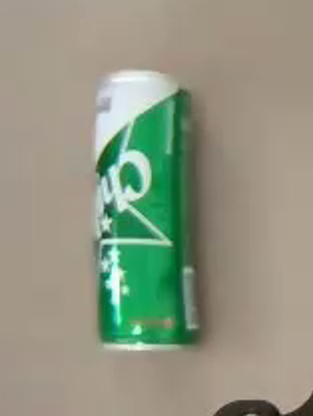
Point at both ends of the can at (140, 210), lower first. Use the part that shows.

(147, 349) and (145, 71)

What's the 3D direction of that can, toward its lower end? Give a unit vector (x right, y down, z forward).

[-0.02, 0.99, -0.13]

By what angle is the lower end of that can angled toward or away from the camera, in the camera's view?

Toward by 8°

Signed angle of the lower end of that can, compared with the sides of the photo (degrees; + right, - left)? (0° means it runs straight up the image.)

0

